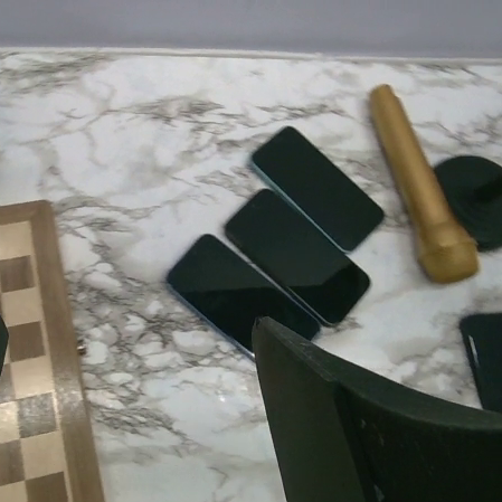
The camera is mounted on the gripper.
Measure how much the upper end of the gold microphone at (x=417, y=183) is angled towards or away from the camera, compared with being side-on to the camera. 26 degrees away
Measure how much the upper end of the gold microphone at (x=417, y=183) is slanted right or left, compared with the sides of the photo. 24 degrees left
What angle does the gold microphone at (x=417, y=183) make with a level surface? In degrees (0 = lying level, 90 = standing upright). 5 degrees
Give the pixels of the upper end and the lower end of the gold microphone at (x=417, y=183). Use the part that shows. (x=375, y=87) and (x=459, y=280)
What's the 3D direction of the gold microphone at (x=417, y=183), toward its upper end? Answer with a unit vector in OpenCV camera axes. [-0.21, -0.89, 0.40]
